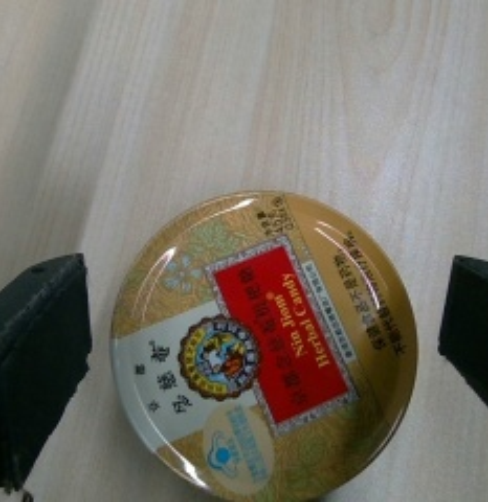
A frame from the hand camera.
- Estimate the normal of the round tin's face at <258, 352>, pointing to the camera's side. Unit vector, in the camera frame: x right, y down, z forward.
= x=0.10, y=-0.21, z=-0.97
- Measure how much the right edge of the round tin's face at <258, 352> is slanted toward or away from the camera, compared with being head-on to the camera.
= 8° away from the camera
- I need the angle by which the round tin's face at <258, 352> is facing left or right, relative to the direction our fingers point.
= 4° right
